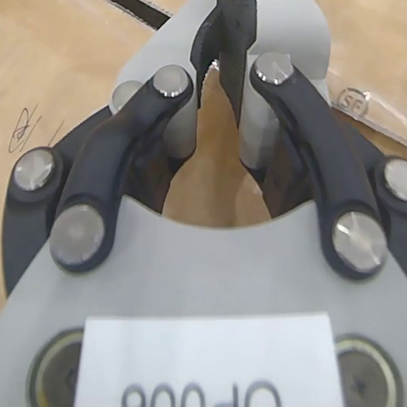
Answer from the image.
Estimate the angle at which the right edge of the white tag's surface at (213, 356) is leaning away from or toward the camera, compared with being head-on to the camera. 0°.
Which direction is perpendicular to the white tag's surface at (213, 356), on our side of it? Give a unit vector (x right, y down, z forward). [-0.03, -0.34, -0.94]
